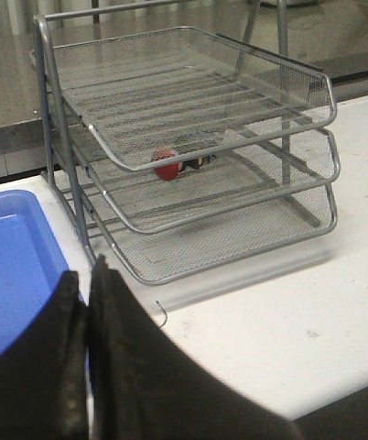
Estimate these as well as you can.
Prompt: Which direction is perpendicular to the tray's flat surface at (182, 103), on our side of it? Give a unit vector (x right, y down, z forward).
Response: (0.02, -0.81, -0.58)

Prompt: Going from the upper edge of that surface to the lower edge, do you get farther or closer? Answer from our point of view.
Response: closer

